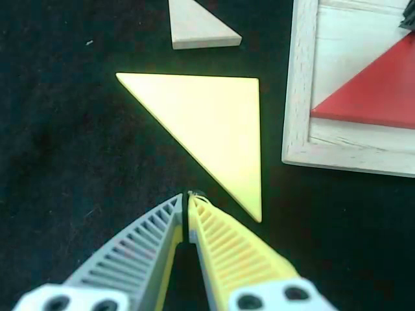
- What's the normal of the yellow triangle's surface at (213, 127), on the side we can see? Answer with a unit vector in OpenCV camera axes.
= [0.04, -0.12, -0.99]
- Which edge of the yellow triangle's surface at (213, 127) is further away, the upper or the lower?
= Upper
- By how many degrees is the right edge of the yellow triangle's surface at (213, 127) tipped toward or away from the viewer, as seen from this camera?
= Away by 3°
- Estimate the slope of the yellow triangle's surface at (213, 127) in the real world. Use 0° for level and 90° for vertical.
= 1°
